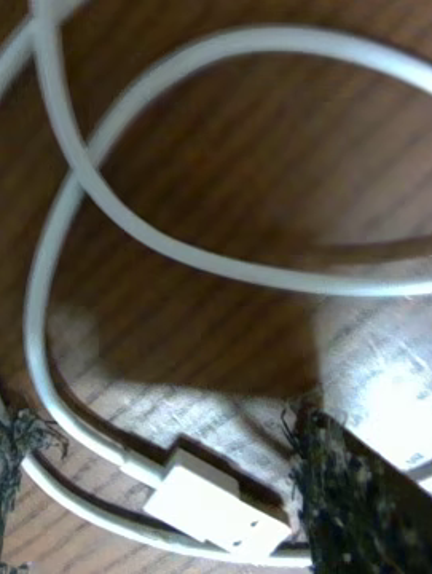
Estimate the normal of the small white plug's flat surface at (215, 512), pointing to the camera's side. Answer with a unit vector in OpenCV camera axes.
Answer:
(-0.02, 0.40, -0.92)
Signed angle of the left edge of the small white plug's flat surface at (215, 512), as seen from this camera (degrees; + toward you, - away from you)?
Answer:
-3
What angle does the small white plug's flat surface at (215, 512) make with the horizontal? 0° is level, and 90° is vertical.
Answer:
3°
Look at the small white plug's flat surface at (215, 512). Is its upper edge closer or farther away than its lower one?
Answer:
Closer
